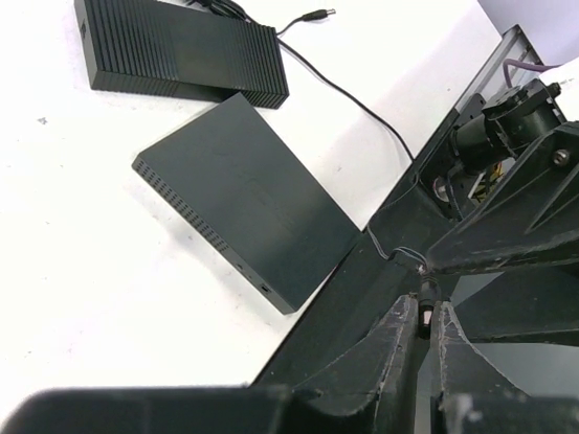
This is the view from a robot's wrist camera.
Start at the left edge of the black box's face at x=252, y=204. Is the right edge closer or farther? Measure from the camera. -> farther
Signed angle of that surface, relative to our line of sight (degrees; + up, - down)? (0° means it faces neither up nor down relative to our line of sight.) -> 17
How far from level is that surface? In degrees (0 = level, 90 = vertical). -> 1 deg
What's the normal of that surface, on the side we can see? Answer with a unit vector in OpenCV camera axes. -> [0.41, -0.25, -0.87]
